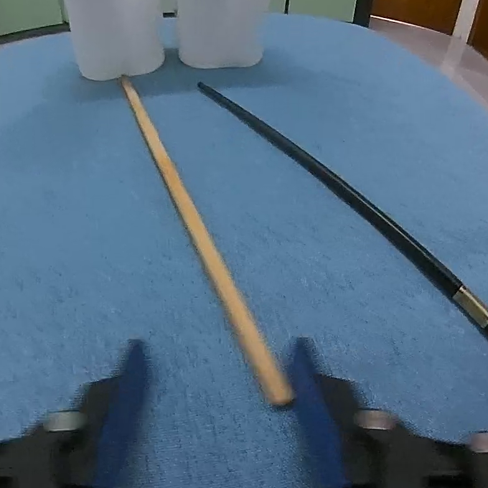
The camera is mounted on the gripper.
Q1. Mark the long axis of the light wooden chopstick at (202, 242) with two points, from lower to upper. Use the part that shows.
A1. (284, 405) and (122, 78)

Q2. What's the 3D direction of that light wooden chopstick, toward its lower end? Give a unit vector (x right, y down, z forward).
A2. (0.42, 0.72, -0.55)

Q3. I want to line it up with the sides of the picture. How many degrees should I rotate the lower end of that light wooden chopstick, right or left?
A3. Turn it 26 degrees left

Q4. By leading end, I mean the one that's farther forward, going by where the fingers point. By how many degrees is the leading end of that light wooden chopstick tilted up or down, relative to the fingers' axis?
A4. 37 degrees up

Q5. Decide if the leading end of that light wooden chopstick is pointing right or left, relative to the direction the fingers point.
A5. Left

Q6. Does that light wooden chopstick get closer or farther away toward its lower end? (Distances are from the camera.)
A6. Closer

